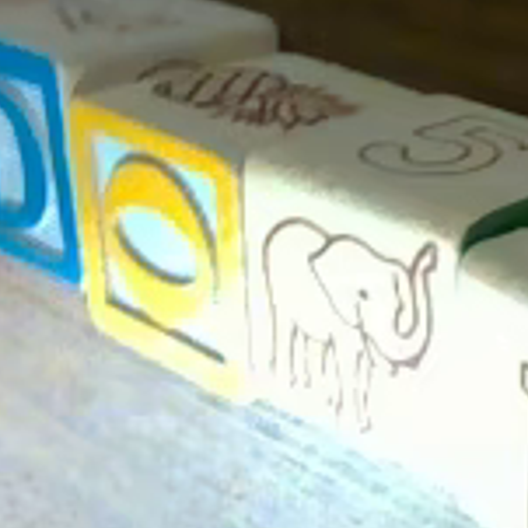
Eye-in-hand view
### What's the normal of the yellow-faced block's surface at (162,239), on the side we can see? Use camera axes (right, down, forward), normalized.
[-0.78, 0.29, -0.56]

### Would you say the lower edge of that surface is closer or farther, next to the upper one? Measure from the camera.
Farther

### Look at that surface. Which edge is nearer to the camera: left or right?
Right

